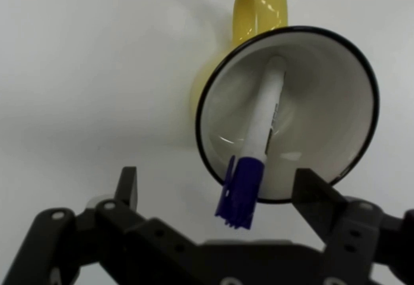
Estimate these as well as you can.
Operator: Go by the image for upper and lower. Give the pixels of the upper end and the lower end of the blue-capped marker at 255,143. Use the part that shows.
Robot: 279,56 and 232,227
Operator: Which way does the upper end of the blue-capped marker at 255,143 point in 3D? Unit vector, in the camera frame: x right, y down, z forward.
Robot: (0.29, -0.80, 0.53)
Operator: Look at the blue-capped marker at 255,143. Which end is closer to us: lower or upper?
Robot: lower
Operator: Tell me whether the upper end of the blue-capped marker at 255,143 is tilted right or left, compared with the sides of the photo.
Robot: right
